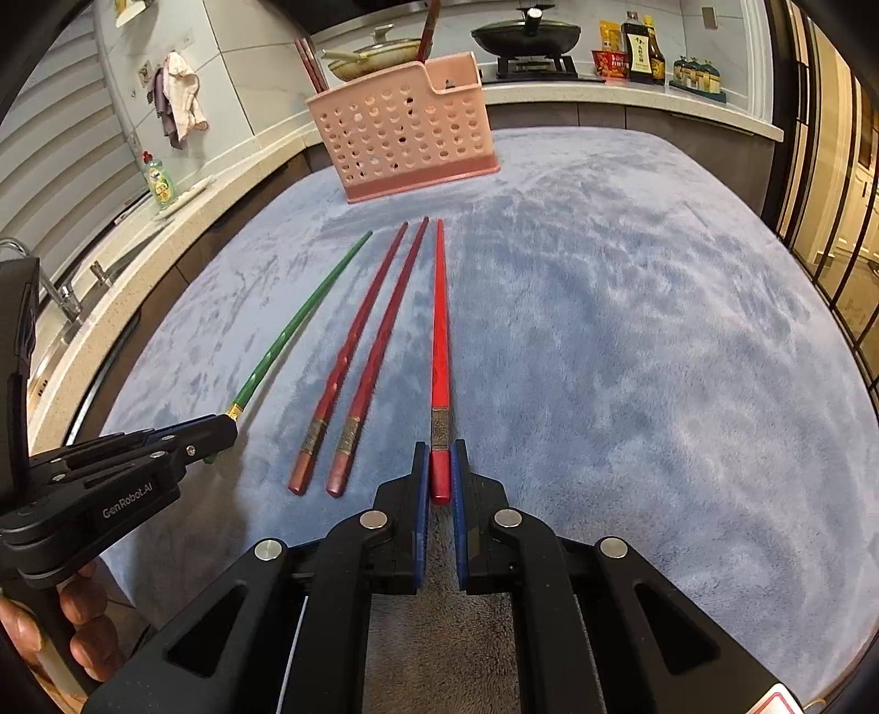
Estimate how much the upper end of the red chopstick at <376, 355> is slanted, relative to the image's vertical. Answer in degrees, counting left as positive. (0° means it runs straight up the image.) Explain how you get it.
Ends: upper <427, 217>; lower <333, 496>
Result: -19
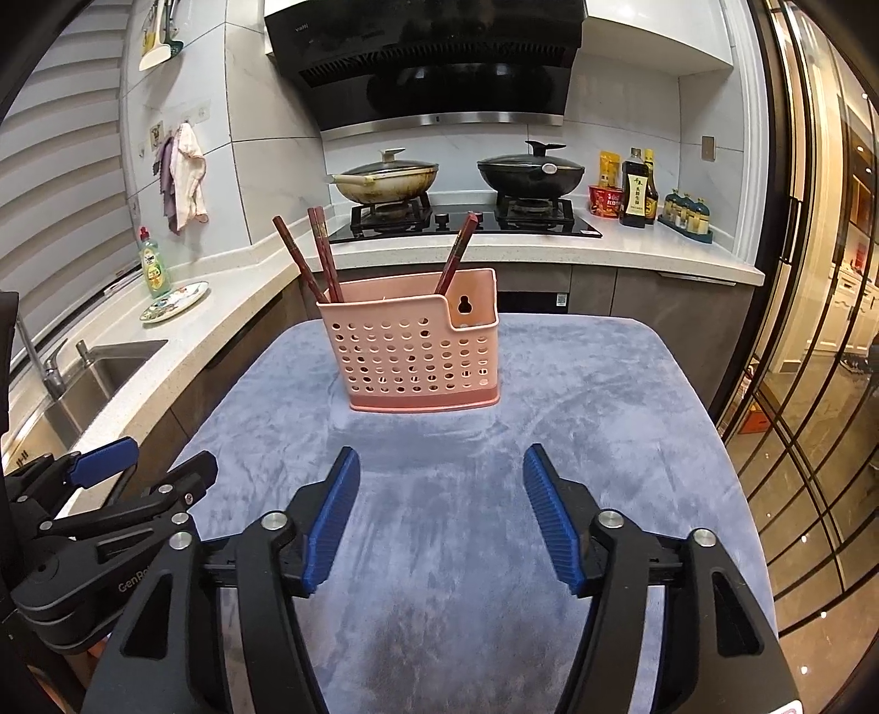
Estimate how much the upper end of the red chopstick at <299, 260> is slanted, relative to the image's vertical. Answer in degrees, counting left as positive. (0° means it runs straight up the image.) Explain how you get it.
Ends: upper <275, 216>; lower <324, 304>
Result: 29
